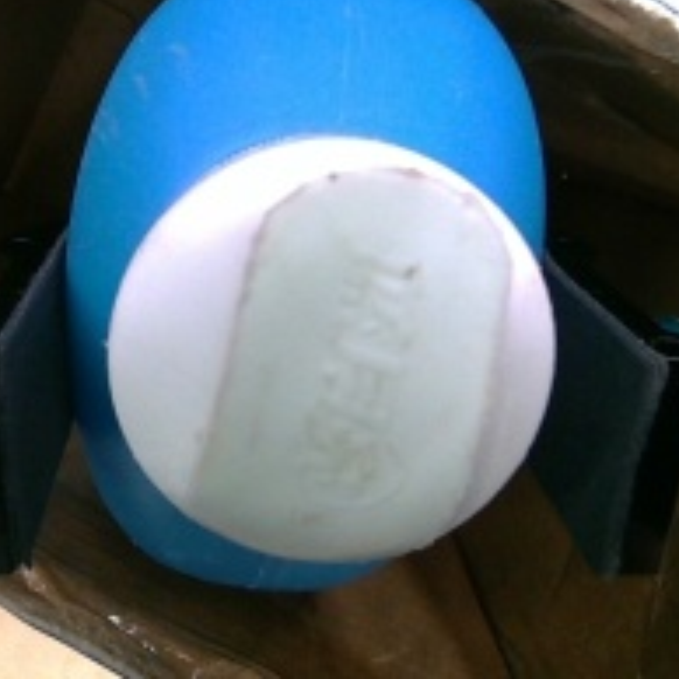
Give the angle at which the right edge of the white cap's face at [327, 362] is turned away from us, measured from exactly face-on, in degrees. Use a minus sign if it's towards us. 5
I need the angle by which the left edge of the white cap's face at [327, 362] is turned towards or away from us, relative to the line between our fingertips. 3° away
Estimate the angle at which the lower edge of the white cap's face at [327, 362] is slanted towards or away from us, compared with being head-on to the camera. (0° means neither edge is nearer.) 22° away
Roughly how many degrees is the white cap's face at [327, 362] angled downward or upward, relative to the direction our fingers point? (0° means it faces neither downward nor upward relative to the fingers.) 4° up
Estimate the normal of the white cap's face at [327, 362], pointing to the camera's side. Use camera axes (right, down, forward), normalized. (0.10, 0.34, -0.93)
